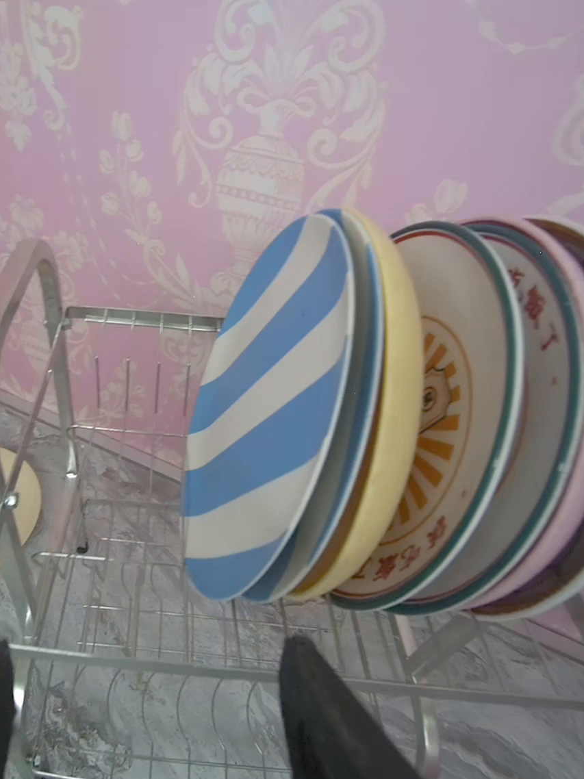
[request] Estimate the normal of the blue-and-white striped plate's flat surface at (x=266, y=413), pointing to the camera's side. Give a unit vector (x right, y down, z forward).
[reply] [-0.86, -0.29, -0.41]
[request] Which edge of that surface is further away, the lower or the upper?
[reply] The upper edge.
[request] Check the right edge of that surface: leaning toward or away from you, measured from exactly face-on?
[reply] Toward me.
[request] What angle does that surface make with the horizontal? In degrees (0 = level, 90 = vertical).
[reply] 75°.
